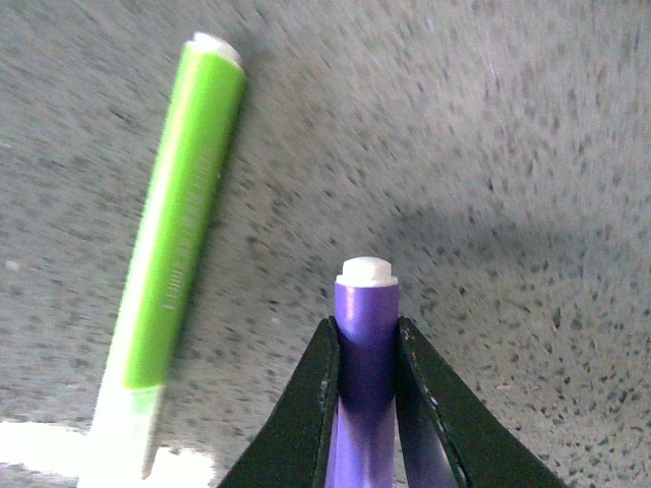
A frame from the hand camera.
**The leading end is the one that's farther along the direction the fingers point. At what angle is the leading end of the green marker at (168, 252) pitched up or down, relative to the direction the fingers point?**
up by 60 degrees

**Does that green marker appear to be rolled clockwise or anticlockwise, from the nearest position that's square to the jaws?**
clockwise

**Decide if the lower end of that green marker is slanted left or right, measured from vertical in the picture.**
left

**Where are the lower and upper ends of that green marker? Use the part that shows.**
(110, 485) and (222, 40)

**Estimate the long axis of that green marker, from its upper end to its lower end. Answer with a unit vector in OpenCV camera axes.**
(-0.24, 0.97, -0.02)

